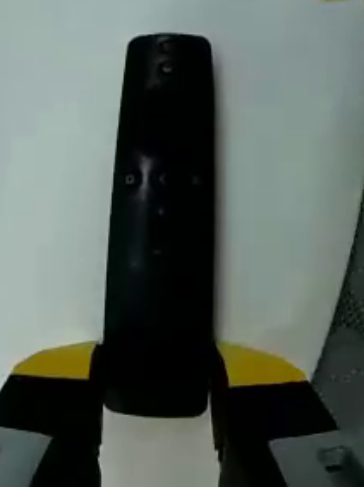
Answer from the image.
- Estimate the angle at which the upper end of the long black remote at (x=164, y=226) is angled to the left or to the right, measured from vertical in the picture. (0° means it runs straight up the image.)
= right by 2°
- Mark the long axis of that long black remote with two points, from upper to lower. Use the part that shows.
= (x=169, y=34) and (x=158, y=417)
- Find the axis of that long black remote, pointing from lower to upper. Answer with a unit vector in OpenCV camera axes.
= x=0.02, y=-1.00, z=0.07
